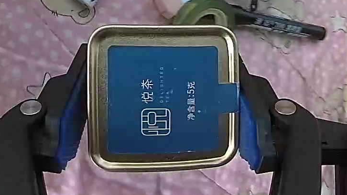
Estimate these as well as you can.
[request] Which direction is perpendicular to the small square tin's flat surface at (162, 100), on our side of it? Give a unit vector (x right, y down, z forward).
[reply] (0.12, 0.08, -0.99)
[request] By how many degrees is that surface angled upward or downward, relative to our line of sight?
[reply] 5 deg downward
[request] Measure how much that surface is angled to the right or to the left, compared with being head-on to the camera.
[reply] 5 deg to the right
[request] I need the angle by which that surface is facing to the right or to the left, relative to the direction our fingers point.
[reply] 4 deg to the right
